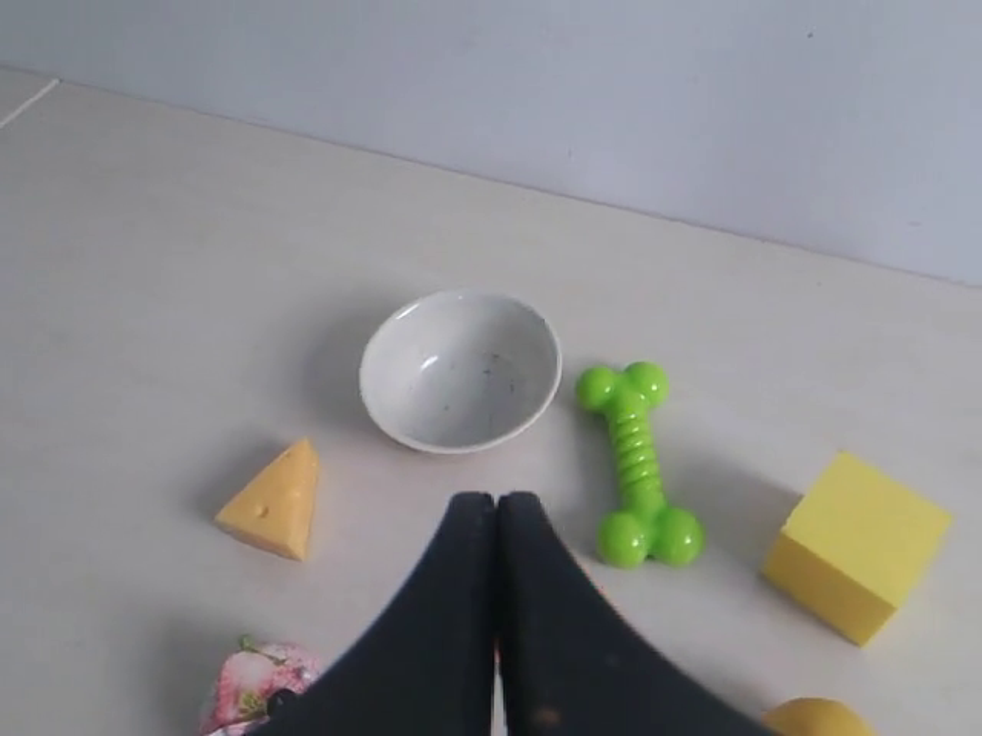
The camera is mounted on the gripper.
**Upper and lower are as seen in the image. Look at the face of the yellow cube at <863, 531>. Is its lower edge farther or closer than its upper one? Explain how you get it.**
Normal (right, down, forward): (-0.08, -0.61, -0.79)
Result: Closer

